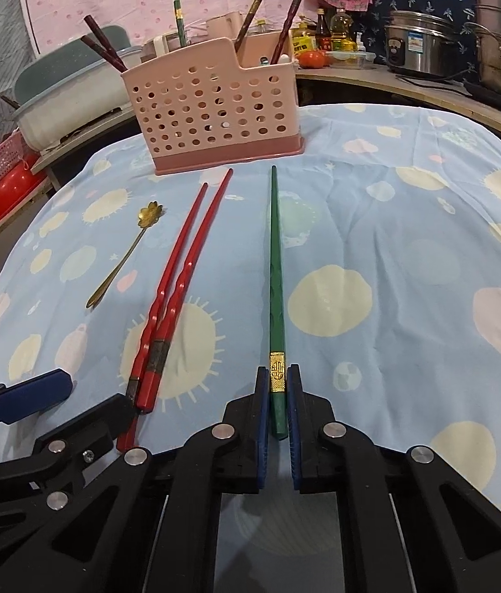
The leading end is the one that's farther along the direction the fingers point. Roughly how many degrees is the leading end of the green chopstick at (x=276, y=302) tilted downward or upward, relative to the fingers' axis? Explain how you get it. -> Ends: upper (x=274, y=165); lower (x=279, y=439)
Axis, lower to upper (right, down, forward): [0.04, -0.76, 0.65]
Fingers: [0.10, -0.22, 0.97]
Result: Upward by 37 deg.
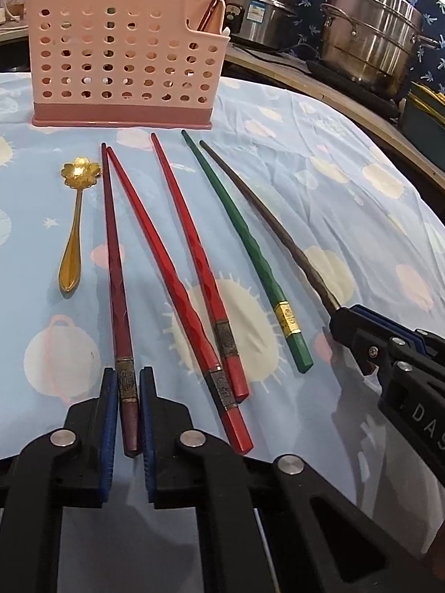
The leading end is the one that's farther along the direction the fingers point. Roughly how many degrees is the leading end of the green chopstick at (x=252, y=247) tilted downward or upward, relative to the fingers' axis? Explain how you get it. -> Ends: upper (x=182, y=130); lower (x=307, y=371)
Axis, lower to upper (right, down, forward): [-0.31, -0.81, 0.50]
Fingers: [-0.29, -0.27, 0.92]
Result: Upward by 39 deg.
